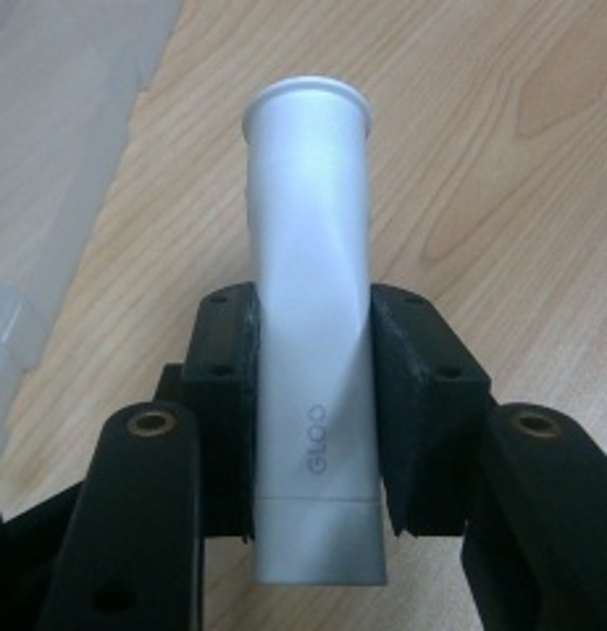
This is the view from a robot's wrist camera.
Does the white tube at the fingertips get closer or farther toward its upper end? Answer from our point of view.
Farther
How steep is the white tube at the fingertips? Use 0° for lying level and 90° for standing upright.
10 degrees
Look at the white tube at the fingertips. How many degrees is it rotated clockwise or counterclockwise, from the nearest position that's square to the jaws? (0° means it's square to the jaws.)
0 degrees
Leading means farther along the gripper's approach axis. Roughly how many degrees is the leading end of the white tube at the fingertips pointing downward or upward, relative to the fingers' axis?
Upward by 55 degrees
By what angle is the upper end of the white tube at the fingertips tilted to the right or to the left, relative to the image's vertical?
To the left by 1 degree
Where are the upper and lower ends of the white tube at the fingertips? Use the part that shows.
(x=306, y=77) and (x=319, y=582)
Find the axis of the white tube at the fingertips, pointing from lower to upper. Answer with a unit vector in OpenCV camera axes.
x=-0.02, y=-0.95, z=0.30
